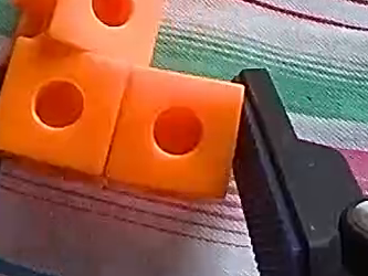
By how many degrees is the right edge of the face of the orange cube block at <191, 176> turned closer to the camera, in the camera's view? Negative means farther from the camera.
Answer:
-7
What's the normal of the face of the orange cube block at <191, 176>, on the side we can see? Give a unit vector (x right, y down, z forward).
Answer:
[0.12, -0.10, -0.99]
